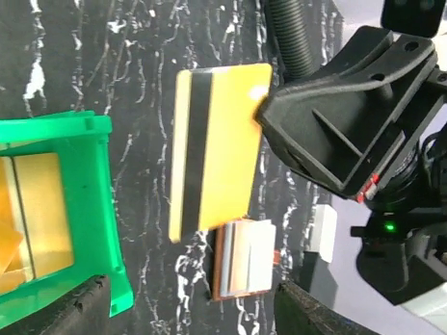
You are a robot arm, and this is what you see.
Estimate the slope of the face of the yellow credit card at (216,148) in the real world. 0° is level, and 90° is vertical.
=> 29 degrees
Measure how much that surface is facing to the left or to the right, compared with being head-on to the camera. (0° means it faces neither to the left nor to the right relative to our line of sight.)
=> right by 39 degrees
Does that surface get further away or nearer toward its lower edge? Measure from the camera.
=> further away
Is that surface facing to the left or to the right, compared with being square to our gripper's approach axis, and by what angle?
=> right by 35 degrees
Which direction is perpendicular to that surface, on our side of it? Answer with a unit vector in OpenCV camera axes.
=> [0.60, 0.35, -0.71]
